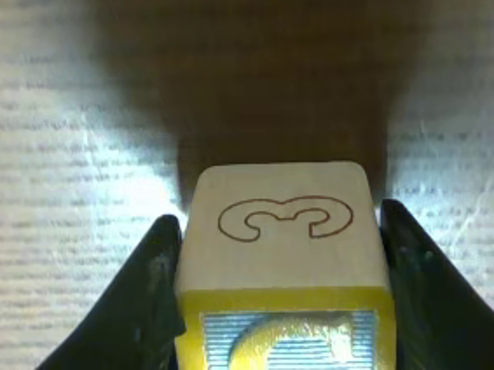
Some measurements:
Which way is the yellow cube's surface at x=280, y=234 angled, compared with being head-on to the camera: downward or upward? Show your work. Normal (right, down, forward): (-0.08, -0.79, -0.60)
Result: Upward.
